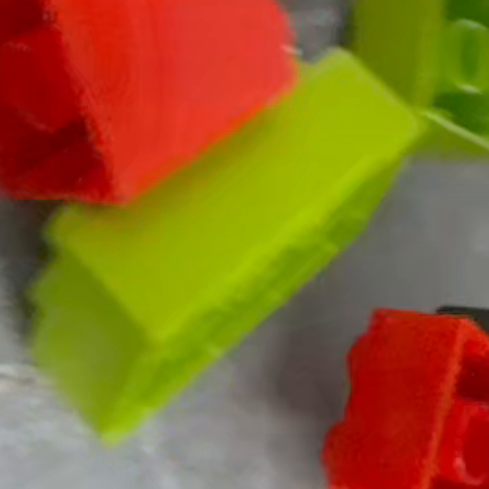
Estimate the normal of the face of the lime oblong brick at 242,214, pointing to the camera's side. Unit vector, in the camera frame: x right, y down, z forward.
(0.34, -0.51, -0.79)
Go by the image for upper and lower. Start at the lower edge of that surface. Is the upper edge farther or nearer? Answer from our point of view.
farther
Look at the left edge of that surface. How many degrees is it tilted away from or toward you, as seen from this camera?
23 degrees toward
